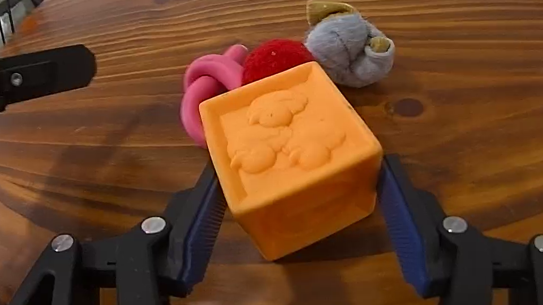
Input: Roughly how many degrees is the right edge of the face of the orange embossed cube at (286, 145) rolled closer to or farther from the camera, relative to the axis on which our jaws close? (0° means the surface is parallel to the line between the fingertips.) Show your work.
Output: Normal (right, down, forward): (-0.22, -0.55, -0.81)
Line between the fingertips: (1.00, 0.01, -0.09)
Result: 9° closer
